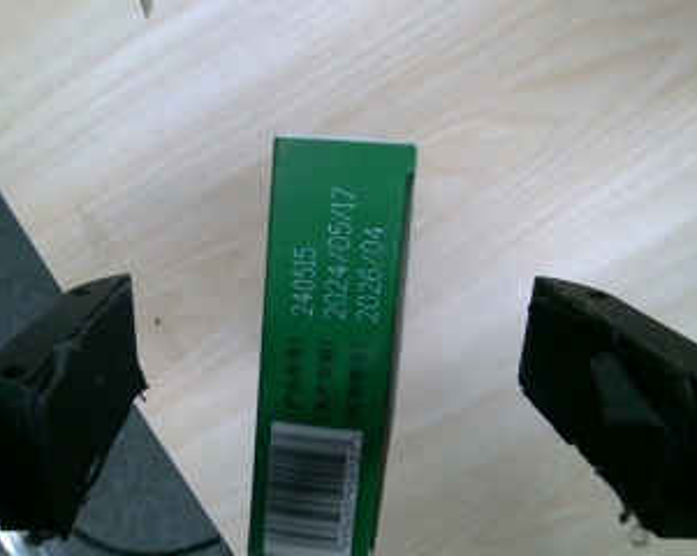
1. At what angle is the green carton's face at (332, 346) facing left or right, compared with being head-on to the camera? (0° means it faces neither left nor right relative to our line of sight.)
0 degrees
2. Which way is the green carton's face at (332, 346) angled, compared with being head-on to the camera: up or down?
down
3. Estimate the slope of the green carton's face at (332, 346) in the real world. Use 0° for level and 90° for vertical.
2 degrees
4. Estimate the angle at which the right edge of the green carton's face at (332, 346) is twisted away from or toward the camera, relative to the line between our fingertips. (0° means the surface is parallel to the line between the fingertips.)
toward by 5 degrees
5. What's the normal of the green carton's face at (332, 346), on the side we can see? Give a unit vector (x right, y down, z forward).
x=0.03, y=0.14, z=-0.99
